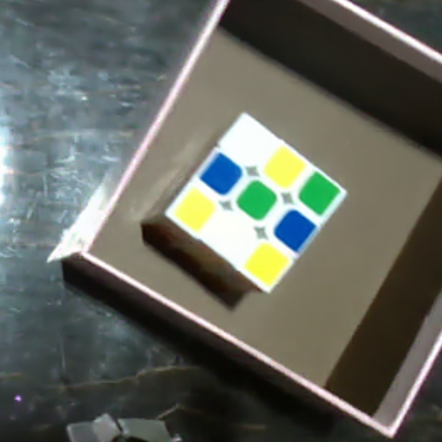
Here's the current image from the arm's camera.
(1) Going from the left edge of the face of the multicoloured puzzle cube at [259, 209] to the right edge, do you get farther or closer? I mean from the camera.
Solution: farther
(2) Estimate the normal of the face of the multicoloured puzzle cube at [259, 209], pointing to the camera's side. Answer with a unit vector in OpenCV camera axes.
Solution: x=0.29, y=-0.08, z=-0.95
